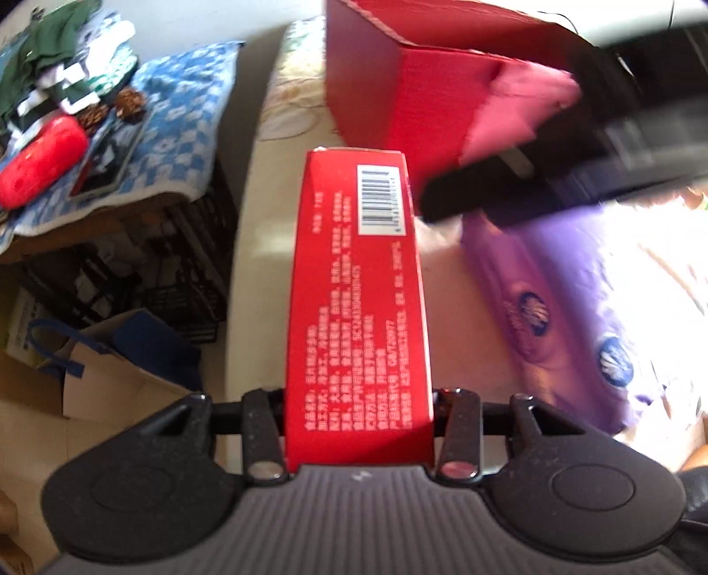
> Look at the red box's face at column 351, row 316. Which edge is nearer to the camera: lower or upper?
Lower
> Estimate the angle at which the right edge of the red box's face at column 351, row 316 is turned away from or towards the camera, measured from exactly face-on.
0°
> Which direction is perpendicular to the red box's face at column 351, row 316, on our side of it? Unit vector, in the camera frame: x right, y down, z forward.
(0.01, -0.38, -0.92)
